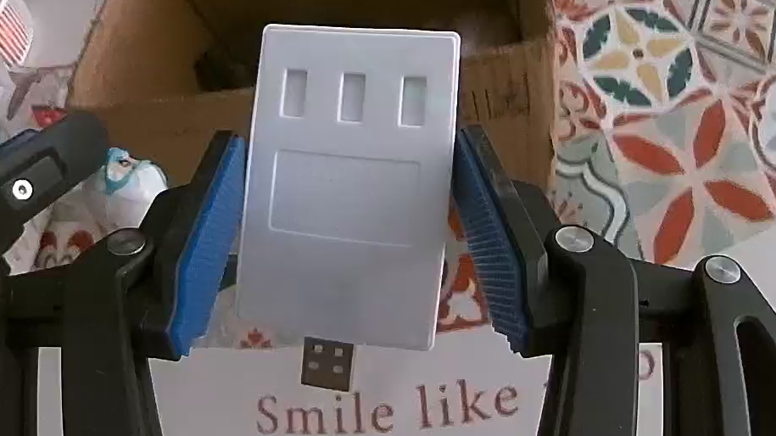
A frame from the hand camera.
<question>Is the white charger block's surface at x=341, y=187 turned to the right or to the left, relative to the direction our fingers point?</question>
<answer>Left.</answer>
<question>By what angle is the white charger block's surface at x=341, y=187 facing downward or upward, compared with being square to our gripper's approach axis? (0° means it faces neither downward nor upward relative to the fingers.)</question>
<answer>Up by 32°.</answer>
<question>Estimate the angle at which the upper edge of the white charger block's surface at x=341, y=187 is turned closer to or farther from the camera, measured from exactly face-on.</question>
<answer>Closer by 3°.</answer>
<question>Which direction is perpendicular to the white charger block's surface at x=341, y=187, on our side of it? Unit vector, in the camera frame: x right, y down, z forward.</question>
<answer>(-0.06, 0.10, -0.99)</answer>
